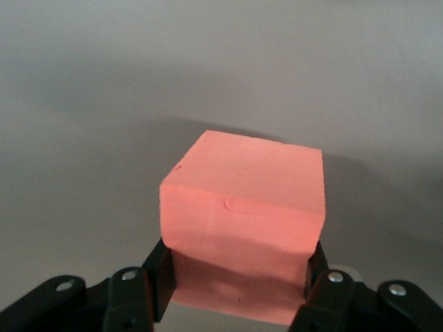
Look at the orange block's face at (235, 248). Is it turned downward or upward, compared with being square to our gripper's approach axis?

down

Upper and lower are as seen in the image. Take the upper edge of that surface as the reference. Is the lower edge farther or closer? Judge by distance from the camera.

farther

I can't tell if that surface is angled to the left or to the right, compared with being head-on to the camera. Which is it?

left

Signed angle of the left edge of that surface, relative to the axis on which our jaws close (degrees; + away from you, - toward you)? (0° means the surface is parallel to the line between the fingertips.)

5

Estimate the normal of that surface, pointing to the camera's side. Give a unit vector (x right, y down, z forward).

x=-0.19, y=0.47, z=-0.86

